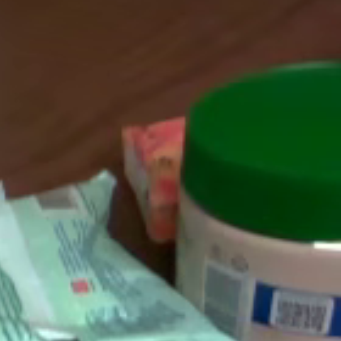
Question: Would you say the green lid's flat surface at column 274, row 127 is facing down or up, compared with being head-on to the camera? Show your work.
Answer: Normal (right, down, forward): [-0.03, -0.83, -0.55]
Result: Up.

